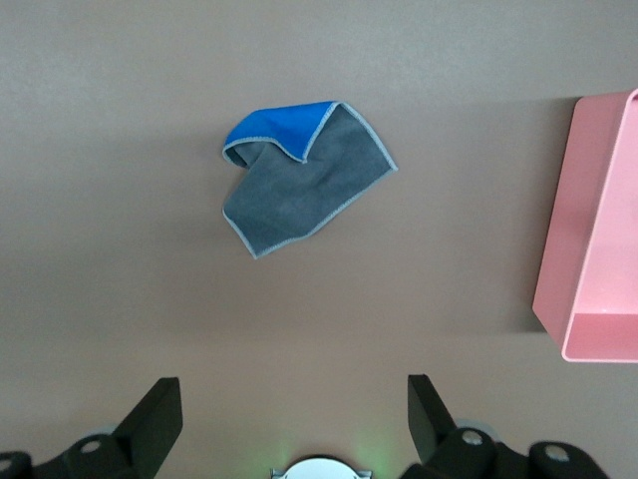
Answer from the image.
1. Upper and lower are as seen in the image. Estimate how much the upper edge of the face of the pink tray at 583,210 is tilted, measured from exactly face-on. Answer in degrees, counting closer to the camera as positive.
-5
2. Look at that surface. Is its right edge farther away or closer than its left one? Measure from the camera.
closer
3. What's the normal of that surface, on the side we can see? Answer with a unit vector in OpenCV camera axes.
x=-0.99, y=-0.03, z=0.11
